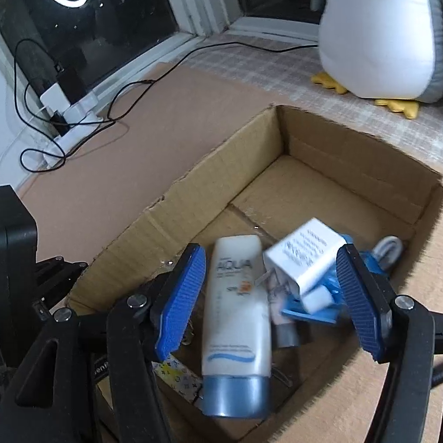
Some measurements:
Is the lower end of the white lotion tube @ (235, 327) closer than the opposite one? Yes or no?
yes
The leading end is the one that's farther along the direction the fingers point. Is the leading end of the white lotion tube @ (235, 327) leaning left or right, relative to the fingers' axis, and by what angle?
4 degrees left
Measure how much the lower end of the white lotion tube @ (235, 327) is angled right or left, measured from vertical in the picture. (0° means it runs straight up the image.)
1 degree right
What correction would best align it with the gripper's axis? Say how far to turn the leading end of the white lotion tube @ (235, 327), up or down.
turn it 28 degrees down
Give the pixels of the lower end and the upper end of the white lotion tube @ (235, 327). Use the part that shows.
(238, 418) and (236, 234)
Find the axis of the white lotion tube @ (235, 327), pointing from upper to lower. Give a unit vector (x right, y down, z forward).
x=-0.06, y=0.79, z=-0.62
